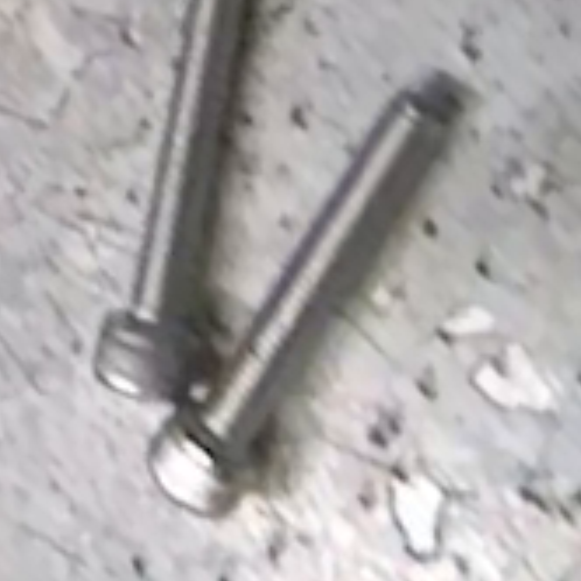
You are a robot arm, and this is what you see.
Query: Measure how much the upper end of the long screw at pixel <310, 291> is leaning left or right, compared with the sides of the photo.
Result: 32 deg right.
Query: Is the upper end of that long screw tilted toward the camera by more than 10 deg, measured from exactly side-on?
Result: Yep.
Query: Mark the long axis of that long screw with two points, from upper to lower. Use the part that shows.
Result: <442, 78> and <177, 506>
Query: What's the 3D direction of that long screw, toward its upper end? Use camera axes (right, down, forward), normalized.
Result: x=0.52, y=-0.78, z=-0.34
